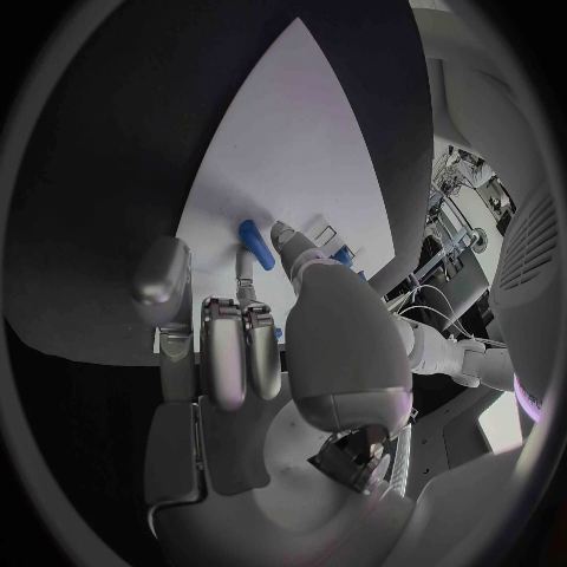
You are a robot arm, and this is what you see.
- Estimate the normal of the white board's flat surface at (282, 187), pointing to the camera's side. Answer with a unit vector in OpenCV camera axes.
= (0.35, 0.81, -0.48)
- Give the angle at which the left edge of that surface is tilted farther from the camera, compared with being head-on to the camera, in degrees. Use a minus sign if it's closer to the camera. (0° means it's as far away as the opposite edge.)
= -24
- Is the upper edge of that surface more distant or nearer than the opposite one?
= Nearer
